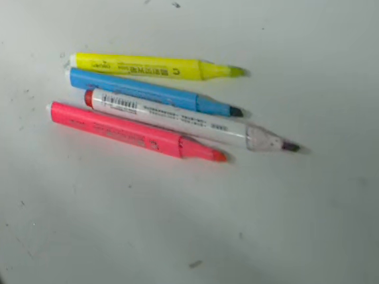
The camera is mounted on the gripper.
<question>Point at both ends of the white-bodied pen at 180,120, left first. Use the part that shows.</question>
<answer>85,96 and 299,149</answer>
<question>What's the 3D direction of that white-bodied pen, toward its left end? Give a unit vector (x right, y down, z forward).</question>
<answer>[-0.98, -0.13, 0.15]</answer>
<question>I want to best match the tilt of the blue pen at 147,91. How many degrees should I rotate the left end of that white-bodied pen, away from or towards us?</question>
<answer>Turn it away from us by 3°.</answer>
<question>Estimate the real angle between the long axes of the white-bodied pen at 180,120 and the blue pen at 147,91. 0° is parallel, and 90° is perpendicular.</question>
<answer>3°.</answer>
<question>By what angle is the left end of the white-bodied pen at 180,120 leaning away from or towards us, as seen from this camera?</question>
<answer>Away by 10°.</answer>
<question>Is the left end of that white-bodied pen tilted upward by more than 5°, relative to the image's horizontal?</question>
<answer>Yes.</answer>
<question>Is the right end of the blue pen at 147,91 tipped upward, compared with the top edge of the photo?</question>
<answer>No.</answer>
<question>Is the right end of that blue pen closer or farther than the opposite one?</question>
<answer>Closer.</answer>
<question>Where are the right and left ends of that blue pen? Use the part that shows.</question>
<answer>242,113 and 68,74</answer>
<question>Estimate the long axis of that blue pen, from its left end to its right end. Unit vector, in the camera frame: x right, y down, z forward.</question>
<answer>[0.97, 0.14, -0.20]</answer>
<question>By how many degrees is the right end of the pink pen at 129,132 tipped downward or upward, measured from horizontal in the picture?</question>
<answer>Down by 15°.</answer>
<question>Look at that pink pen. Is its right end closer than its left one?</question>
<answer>Yes.</answer>
